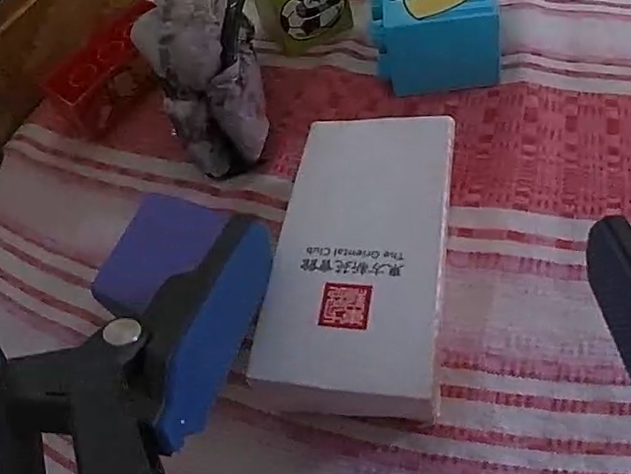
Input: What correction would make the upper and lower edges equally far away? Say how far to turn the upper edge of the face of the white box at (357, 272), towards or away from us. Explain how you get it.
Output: Normal (right, down, forward): x=-0.26, y=-0.50, z=-0.82
Result: Turn it 27° towards us
